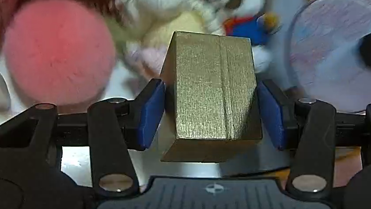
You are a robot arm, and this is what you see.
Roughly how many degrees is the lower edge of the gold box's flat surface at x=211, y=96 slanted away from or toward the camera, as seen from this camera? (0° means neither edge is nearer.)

17° toward.

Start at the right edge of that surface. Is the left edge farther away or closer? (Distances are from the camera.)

Closer.

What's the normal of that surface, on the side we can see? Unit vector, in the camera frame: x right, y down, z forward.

x=0.15, y=-0.27, z=-0.95

